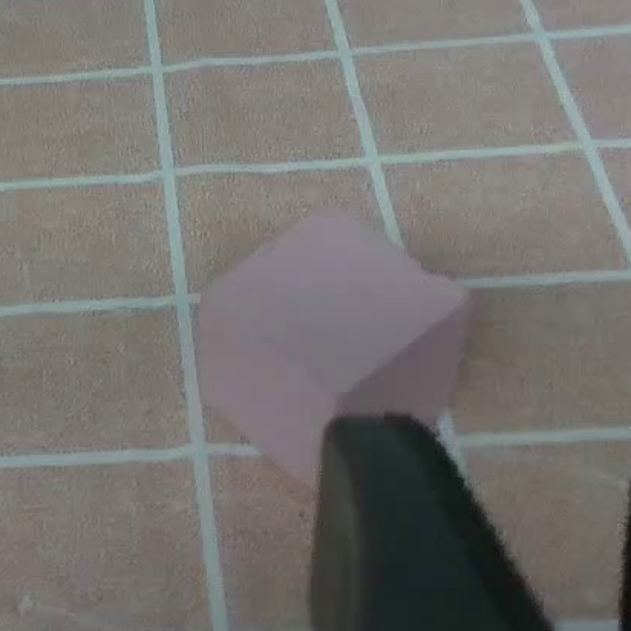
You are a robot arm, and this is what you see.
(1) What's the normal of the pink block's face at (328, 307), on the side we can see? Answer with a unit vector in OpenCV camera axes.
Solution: [0.04, -0.64, -0.76]
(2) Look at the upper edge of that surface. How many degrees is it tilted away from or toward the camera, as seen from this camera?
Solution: 41° away
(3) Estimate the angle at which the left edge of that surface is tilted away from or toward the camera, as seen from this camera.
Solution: 3° toward
